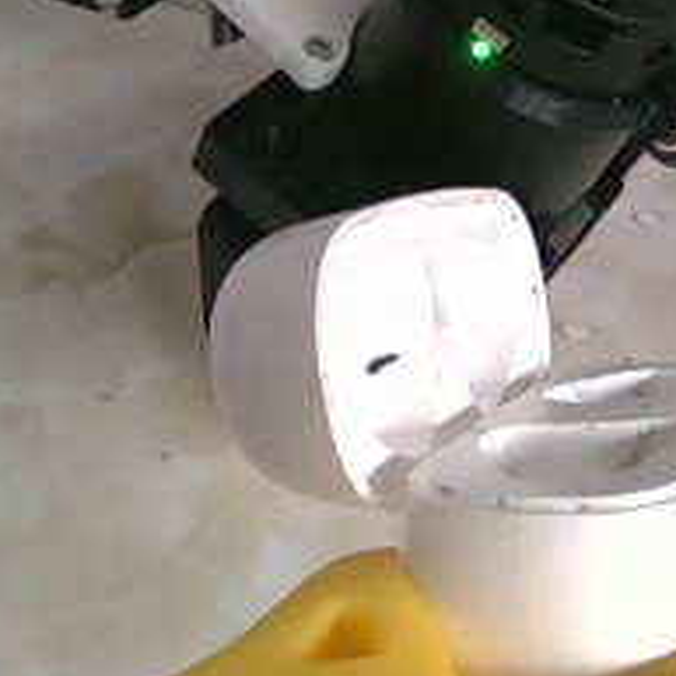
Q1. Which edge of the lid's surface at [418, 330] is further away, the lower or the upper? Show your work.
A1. Normal (right, down, forward): [0.85, -0.14, -0.51]
Result: the upper edge

